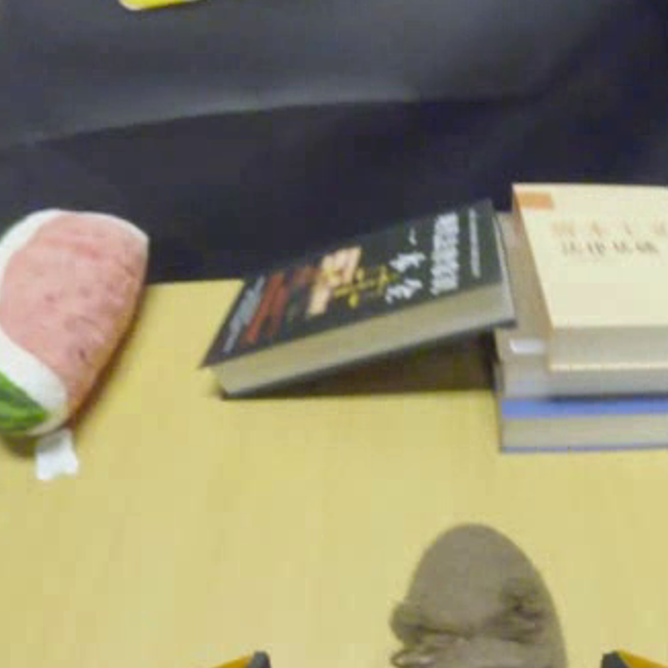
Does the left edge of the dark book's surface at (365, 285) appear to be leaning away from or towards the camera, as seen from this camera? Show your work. Normal (right, down, forward): (-0.45, -0.75, -0.48)
Result: Away
